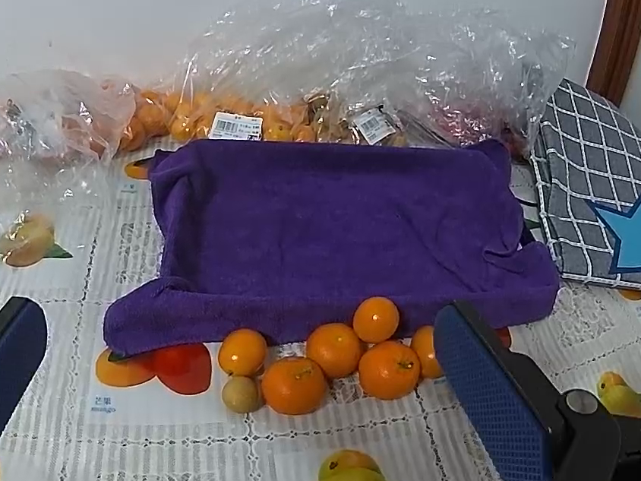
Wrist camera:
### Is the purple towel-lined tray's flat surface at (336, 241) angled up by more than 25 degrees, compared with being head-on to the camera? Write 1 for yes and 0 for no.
1

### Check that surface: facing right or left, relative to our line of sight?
right

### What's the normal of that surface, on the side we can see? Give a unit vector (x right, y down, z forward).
x=0.12, y=-0.71, z=-0.69

